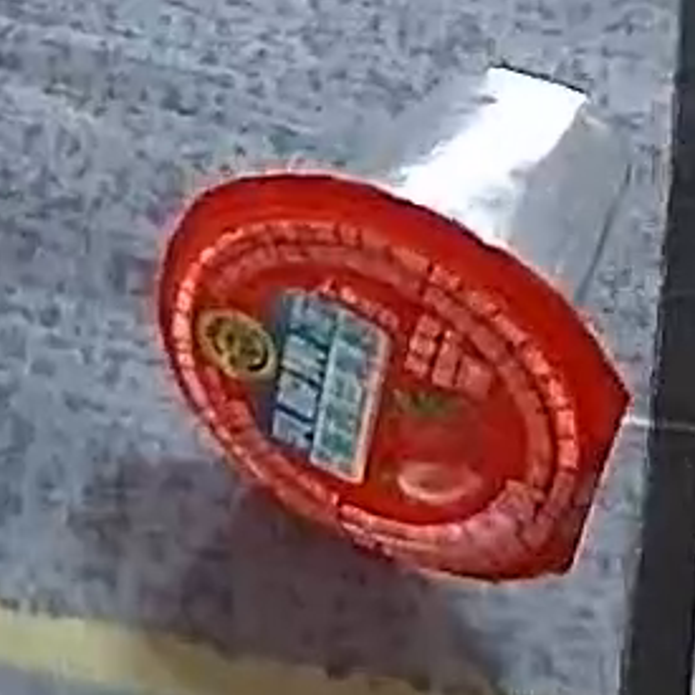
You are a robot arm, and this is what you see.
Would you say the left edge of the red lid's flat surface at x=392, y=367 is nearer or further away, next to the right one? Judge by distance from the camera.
further away

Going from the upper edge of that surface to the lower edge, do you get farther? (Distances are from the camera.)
yes

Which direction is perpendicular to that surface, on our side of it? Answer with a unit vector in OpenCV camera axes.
x=-0.43, y=0.57, z=-0.70

